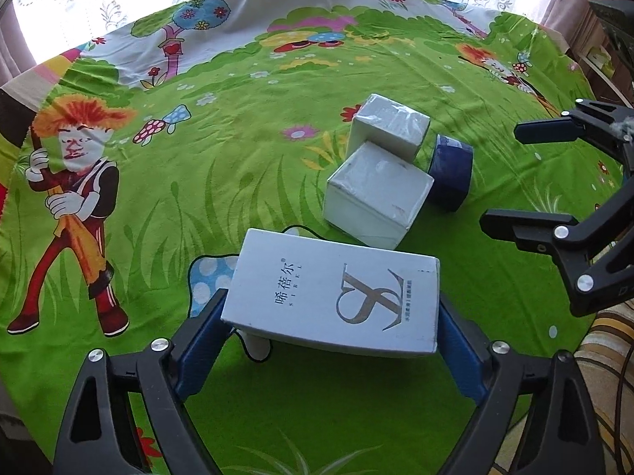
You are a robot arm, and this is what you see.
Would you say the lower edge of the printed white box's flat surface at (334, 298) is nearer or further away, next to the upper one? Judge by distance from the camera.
Nearer
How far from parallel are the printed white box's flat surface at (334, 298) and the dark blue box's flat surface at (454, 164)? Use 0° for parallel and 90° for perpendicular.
4°
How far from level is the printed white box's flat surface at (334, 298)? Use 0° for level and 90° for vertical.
3°
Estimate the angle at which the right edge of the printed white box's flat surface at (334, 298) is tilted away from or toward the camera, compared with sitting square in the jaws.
Away by 1°
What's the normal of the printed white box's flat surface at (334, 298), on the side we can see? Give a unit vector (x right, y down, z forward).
(-0.02, -0.47, -0.88)
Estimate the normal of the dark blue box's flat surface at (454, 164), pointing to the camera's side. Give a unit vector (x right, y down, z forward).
(-0.07, -0.43, -0.90)
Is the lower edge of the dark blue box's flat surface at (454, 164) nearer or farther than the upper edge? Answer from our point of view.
Nearer
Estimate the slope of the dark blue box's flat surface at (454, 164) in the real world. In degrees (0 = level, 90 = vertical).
4°
